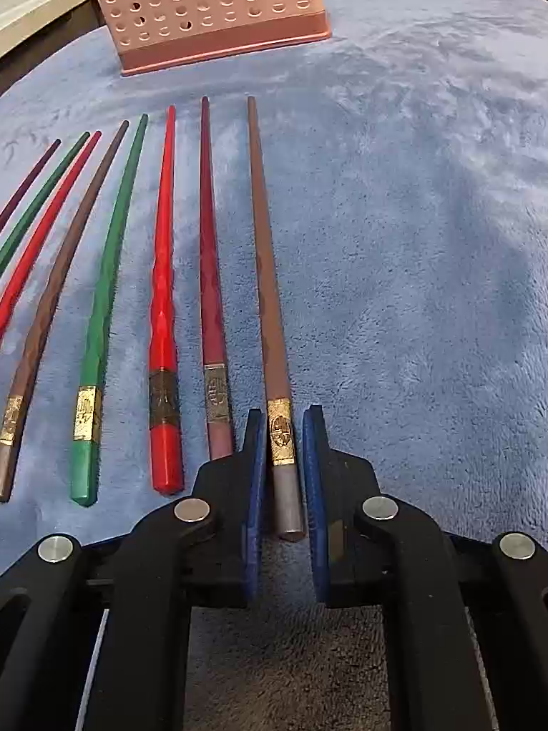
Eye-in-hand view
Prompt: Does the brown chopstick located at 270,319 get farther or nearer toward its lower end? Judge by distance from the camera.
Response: Nearer

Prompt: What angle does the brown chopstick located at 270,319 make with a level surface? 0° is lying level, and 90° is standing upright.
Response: 1°

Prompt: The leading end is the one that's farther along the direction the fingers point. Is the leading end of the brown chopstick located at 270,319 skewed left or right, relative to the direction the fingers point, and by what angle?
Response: Left by 7°

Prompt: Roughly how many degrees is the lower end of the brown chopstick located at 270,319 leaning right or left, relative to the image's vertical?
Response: Right by 6°

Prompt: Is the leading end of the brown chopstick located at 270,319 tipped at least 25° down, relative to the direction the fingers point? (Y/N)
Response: N

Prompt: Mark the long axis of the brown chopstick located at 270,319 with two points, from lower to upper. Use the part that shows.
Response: 293,541 and 250,96

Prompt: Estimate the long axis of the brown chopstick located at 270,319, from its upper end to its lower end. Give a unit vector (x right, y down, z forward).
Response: (0.08, 0.85, -0.52)

